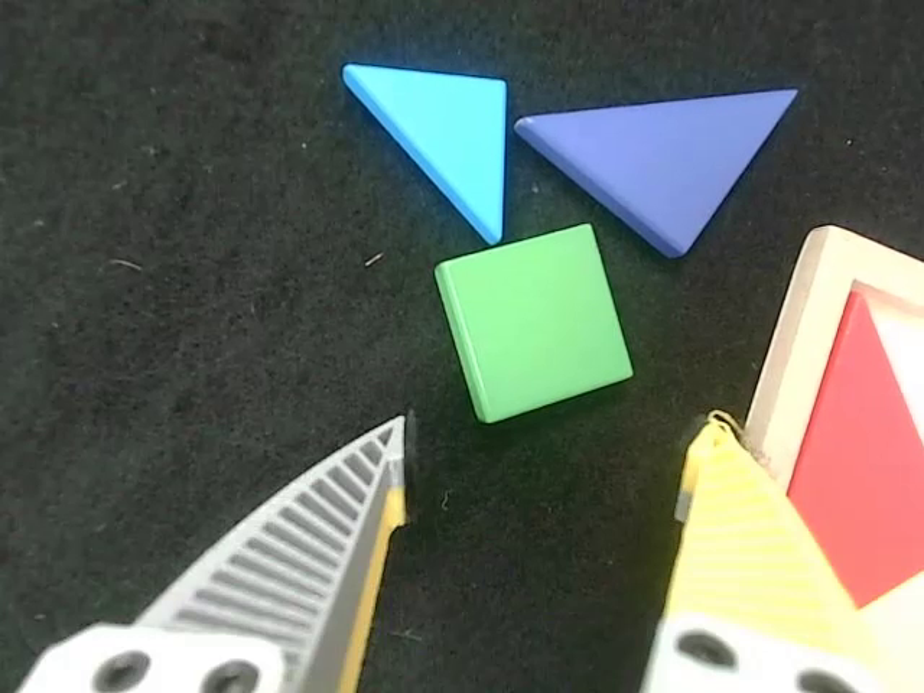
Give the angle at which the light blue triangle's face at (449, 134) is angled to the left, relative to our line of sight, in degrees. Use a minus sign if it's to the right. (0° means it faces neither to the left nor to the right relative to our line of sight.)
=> -9
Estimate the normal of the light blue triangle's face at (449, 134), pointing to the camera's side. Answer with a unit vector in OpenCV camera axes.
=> [0.17, 0.03, -0.99]
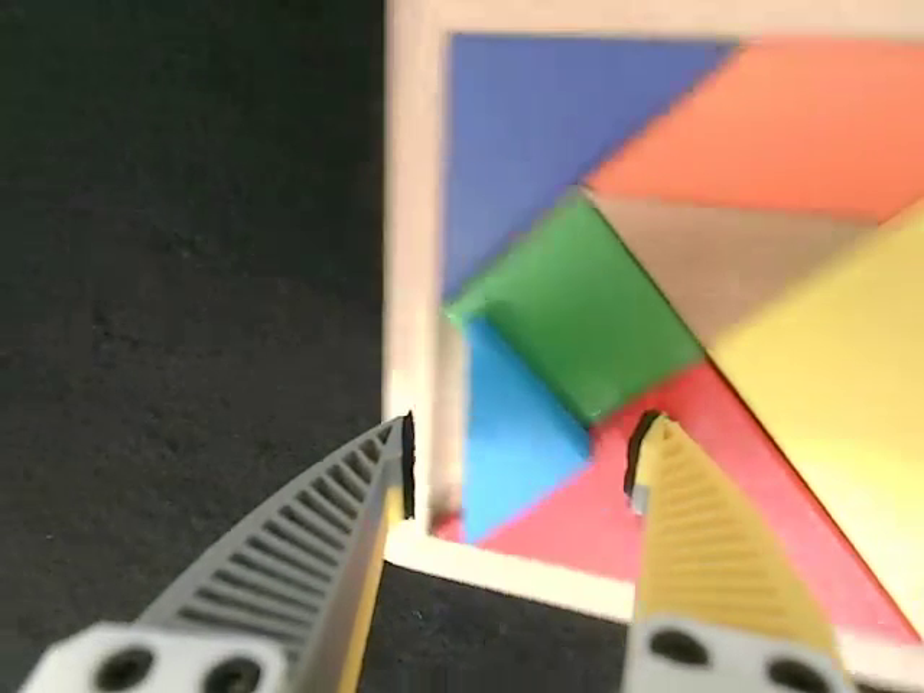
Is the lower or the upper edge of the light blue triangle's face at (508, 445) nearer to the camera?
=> Upper.
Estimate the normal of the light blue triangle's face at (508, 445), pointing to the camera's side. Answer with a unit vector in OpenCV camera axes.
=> [-0.28, 0.31, -0.91]
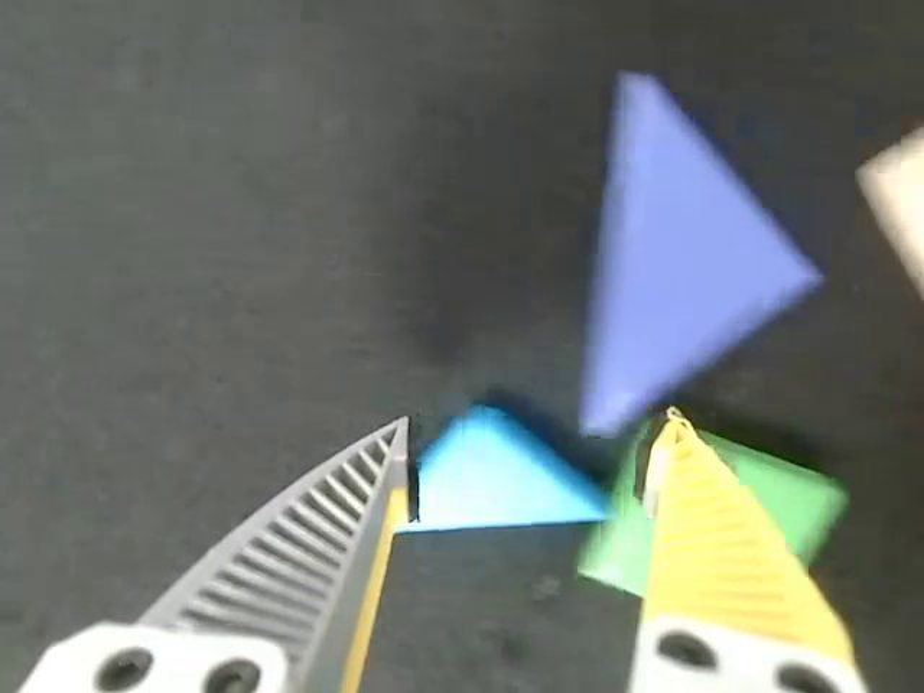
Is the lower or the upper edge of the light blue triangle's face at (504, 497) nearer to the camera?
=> Upper.
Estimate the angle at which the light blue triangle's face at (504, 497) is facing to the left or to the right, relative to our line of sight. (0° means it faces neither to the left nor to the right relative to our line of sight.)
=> 5° left.
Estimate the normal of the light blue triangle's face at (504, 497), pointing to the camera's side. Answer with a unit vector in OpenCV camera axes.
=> [-0.13, 0.28, -0.95]
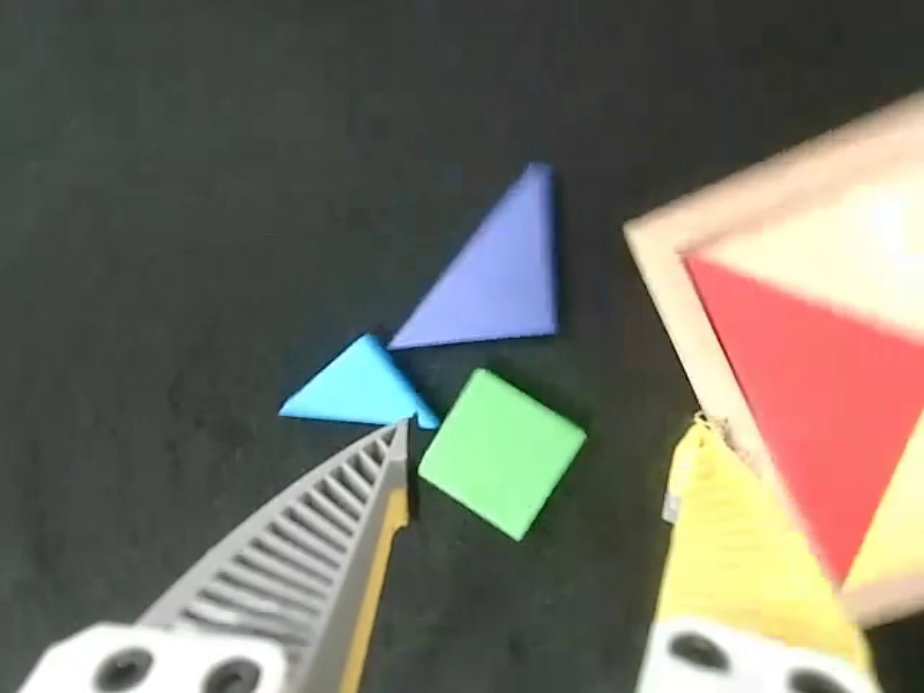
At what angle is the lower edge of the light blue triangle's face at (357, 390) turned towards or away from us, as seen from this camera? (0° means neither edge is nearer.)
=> 6° away.
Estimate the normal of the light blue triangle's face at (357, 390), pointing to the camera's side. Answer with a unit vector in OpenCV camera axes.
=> [-0.15, 0.04, -0.99]
